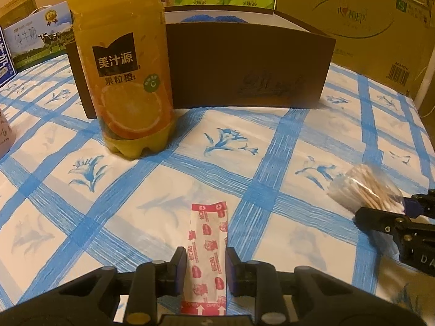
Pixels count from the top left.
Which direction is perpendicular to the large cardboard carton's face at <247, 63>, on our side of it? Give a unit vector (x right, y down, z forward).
(0.13, 0.71, -0.69)
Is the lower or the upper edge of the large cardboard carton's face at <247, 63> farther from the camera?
Lower
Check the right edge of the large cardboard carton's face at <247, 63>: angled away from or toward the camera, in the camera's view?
Away
